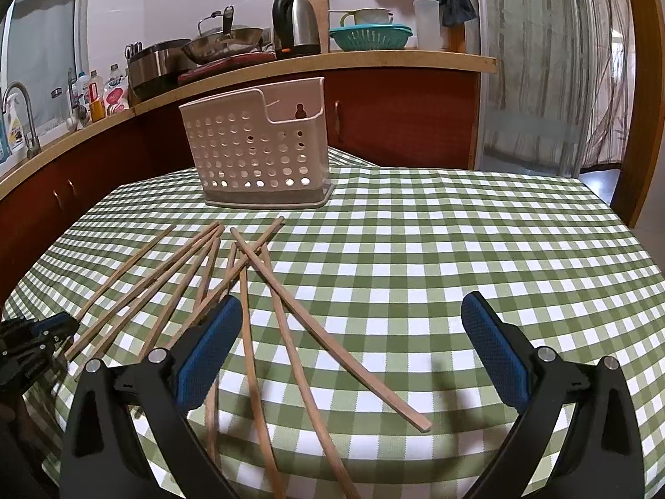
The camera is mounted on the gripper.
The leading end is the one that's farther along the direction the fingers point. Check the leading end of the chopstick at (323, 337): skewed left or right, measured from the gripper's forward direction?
Left
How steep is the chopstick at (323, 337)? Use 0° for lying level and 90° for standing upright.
4°
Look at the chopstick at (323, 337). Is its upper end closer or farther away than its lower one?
Farther away
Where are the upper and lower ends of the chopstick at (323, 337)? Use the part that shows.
(230, 229) and (429, 430)
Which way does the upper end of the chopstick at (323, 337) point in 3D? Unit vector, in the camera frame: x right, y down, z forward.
x=-0.63, y=-0.48, z=0.61
